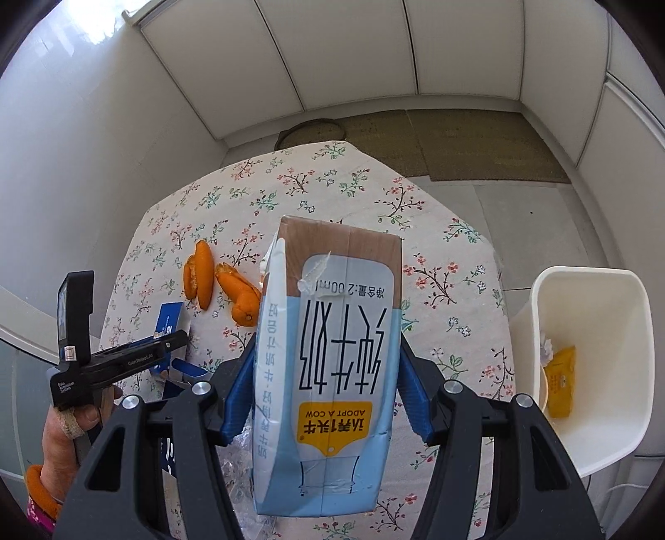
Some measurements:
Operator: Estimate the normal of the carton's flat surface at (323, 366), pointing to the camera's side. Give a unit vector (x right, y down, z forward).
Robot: [0.24, -0.18, -0.95]
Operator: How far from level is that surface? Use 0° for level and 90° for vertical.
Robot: 33 degrees
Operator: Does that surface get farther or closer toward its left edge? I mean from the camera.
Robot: Closer
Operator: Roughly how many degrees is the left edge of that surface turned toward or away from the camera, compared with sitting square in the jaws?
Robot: Toward the camera by 13 degrees
